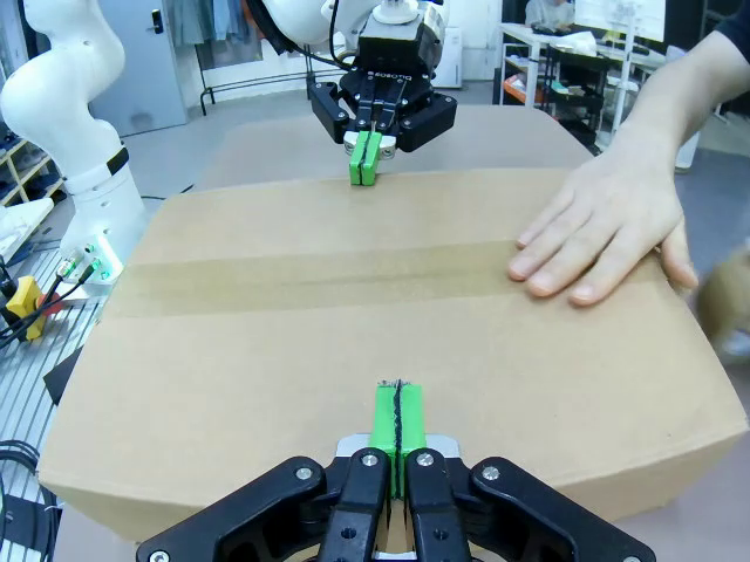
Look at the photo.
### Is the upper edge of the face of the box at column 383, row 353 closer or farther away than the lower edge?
Farther away

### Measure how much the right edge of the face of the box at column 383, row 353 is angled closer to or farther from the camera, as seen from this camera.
5 degrees closer to the camera

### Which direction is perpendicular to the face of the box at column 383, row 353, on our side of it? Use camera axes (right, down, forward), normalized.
(-0.08, -0.77, -0.63)

